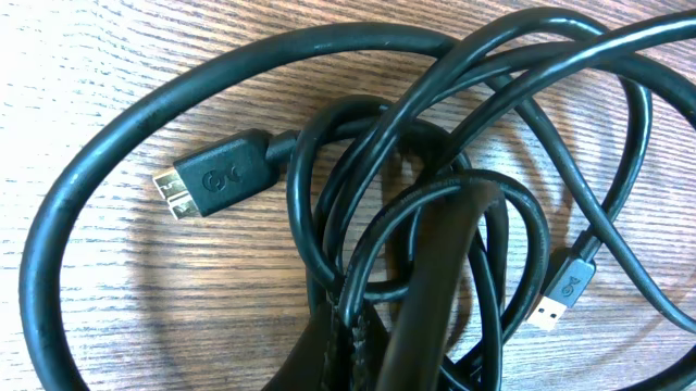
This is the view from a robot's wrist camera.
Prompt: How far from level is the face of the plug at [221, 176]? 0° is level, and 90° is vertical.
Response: 2 degrees

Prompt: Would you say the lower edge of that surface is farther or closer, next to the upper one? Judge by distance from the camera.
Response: Farther

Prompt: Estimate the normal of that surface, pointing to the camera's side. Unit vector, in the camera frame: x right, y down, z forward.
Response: (0.29, 0.25, -0.92)

